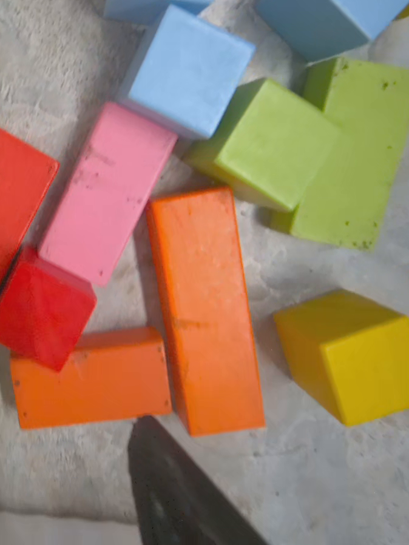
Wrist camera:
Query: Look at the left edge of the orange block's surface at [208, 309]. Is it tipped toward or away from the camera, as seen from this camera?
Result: Toward
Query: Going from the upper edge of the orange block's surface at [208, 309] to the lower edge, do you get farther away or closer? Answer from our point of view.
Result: Farther away
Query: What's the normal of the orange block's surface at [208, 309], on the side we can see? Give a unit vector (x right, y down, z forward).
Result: (0.39, 0.25, -0.89)
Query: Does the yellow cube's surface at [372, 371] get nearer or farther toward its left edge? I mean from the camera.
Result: Nearer
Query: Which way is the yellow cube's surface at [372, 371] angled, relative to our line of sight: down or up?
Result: Down
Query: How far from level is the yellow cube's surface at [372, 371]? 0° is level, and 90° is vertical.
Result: 3 deg
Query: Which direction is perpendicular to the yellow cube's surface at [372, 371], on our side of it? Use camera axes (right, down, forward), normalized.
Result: (0.40, 0.26, -0.88)
